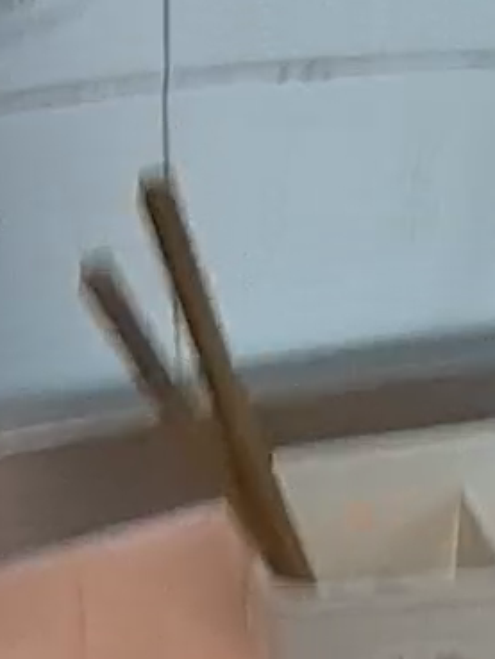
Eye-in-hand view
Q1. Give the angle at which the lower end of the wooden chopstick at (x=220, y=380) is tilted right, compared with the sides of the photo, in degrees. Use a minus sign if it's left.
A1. 19

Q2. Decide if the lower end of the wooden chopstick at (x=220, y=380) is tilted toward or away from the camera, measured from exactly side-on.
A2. away

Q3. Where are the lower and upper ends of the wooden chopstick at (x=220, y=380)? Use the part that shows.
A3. (x=294, y=586) and (x=153, y=172)

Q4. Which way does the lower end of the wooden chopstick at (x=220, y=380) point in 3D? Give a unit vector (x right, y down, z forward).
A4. (0.27, 0.83, 0.49)

